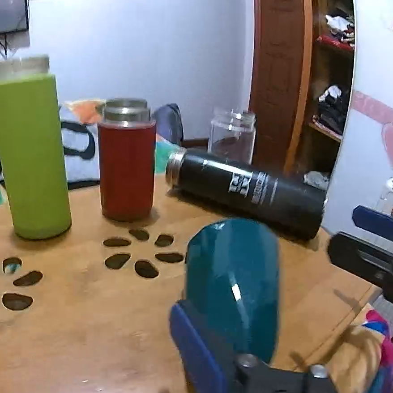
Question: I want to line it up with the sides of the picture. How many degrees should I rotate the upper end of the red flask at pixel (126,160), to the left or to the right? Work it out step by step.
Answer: Ends: upper (125,98); lower (125,222)
Result: 0 degrees.

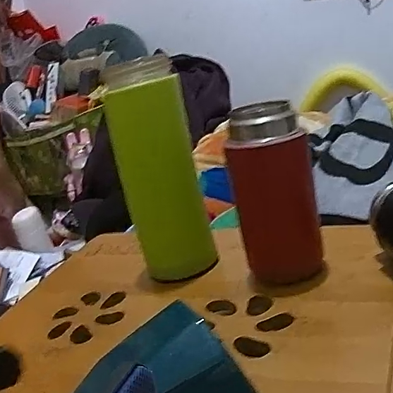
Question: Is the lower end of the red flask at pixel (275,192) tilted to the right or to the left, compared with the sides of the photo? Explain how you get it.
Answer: Ends: lower (289,283); upper (263,102)
Result: To the right.

